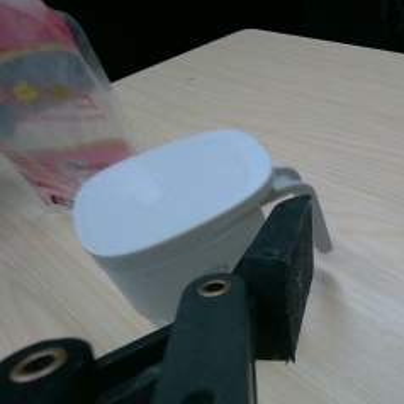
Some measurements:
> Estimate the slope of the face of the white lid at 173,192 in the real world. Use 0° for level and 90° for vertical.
3 degrees
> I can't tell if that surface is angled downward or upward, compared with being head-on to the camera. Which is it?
Up
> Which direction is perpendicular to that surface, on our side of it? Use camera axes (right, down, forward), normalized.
[-0.29, -0.76, -0.59]
